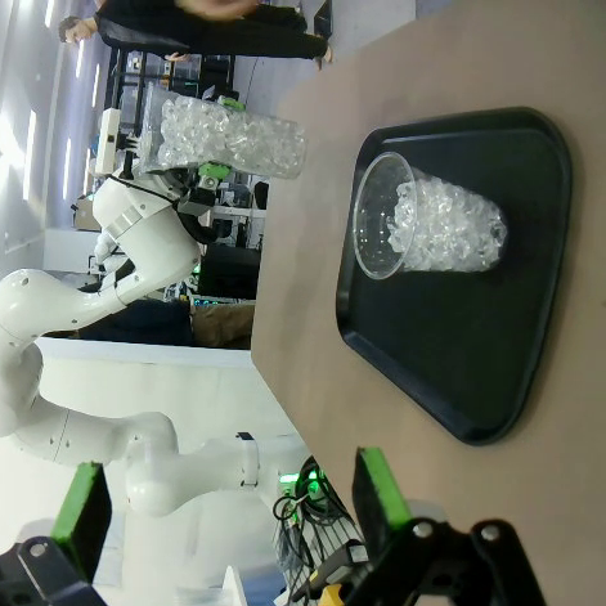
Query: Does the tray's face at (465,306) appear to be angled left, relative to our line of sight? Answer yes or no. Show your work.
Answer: Normal (right, down, forward): (-0.93, -0.06, -0.37)
Result: yes
